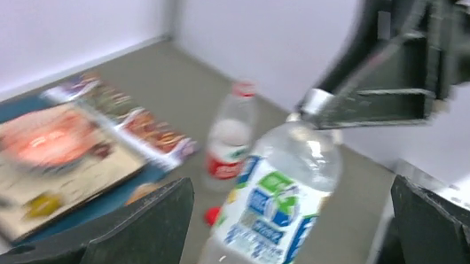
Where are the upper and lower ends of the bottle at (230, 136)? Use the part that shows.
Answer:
(245, 81) and (215, 191)
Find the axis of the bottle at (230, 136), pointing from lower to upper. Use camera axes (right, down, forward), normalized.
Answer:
(0.23, -0.81, -0.53)
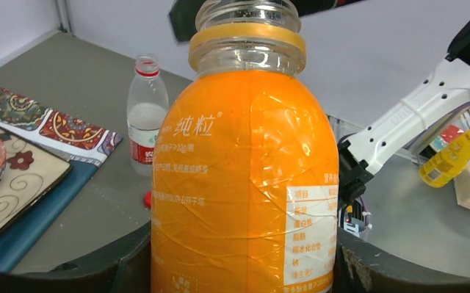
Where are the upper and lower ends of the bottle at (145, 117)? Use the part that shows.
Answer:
(151, 55) and (139, 175)
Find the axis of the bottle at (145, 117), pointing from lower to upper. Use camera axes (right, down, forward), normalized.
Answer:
(0.29, -0.77, -0.57)
